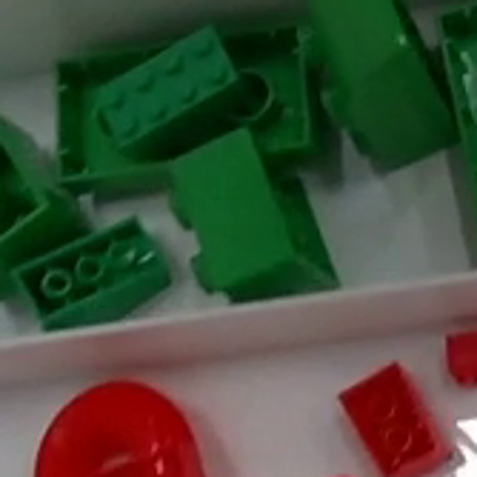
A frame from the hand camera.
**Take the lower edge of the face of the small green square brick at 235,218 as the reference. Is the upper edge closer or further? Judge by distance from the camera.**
further

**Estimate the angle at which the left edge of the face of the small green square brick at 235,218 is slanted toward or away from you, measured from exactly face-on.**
away by 23 deg

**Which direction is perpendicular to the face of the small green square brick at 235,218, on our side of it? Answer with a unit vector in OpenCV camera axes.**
[-0.37, -0.30, -0.88]

